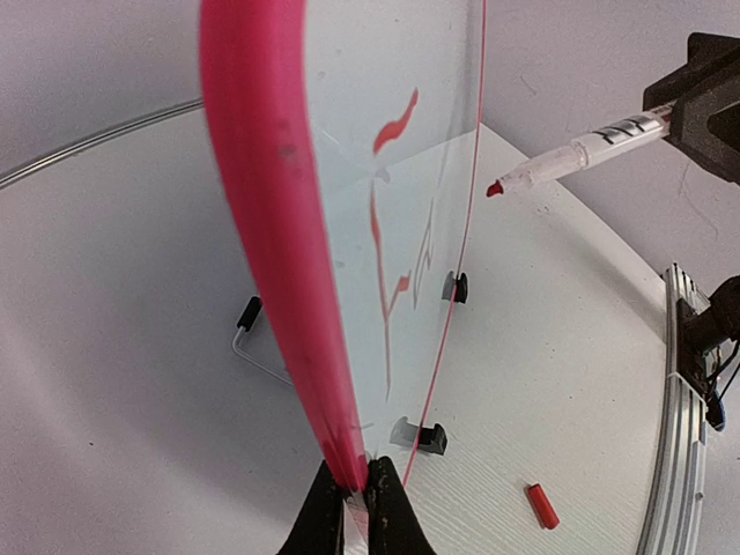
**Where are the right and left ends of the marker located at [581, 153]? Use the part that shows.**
[678, 115] and [485, 192]

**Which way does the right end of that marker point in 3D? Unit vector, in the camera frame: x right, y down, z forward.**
x=0.91, y=-0.38, z=-0.15

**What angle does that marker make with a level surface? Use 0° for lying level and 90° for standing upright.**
40 deg

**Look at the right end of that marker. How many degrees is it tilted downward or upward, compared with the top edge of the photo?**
up by 22 deg

